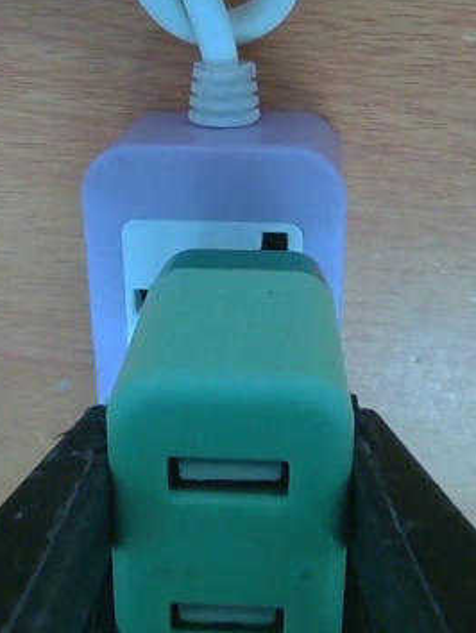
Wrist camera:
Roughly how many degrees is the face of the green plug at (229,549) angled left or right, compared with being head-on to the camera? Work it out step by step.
Normal (right, down, forward): (-0.02, 0.27, -0.96)
Result: 2 deg left
